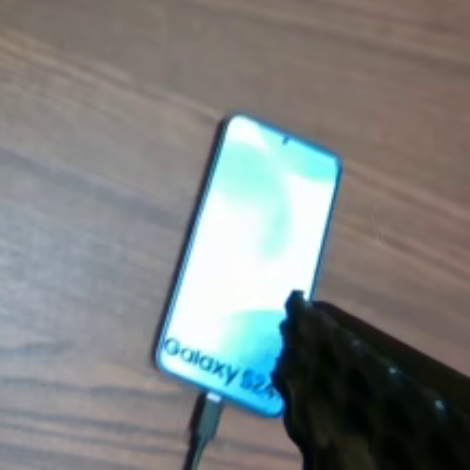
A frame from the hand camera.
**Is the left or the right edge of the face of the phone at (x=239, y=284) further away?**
right

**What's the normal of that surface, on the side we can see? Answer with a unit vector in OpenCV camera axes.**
(0.42, -0.15, -0.90)

